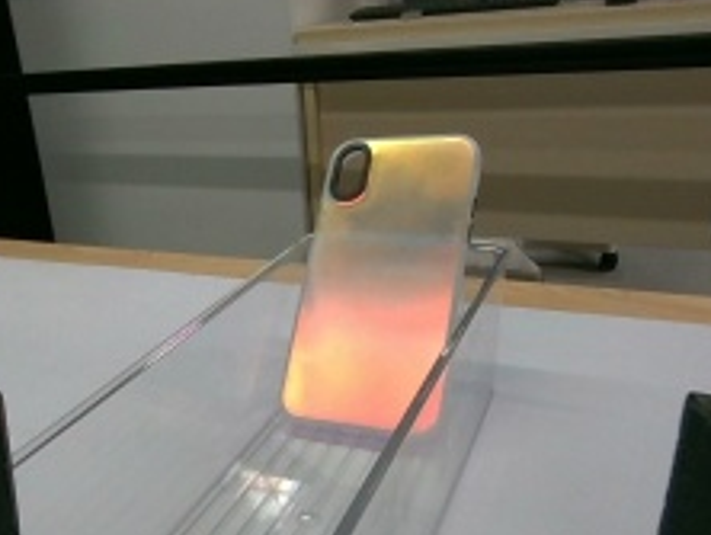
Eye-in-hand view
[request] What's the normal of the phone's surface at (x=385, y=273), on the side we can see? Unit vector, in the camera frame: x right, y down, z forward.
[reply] [-0.25, -0.38, -0.89]
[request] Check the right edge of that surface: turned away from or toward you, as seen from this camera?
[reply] toward
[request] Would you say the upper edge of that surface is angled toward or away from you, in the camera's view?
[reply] away
